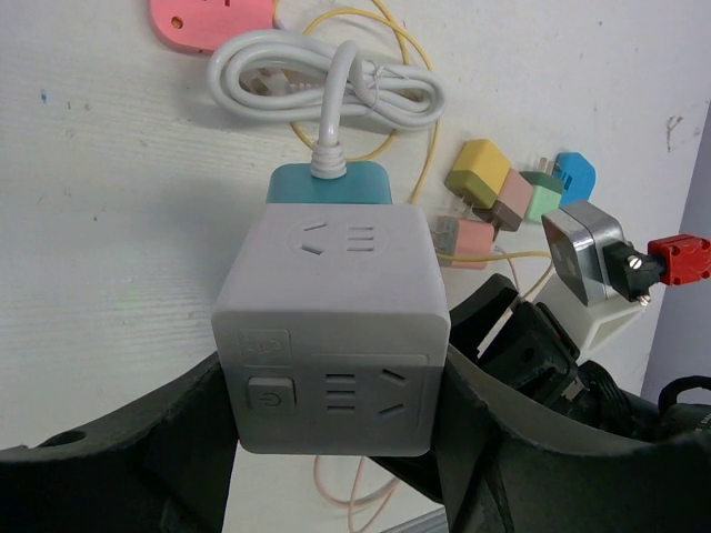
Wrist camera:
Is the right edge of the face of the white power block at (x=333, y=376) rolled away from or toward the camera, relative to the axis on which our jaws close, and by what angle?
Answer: 0°
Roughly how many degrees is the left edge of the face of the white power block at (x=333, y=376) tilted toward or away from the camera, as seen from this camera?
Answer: Away from the camera by 4°
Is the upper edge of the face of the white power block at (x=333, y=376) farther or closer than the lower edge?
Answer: Closer
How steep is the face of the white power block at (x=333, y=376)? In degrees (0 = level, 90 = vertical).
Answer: 34°
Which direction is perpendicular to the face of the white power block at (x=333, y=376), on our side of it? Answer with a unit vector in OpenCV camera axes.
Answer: x=-0.01, y=0.45, z=-0.89
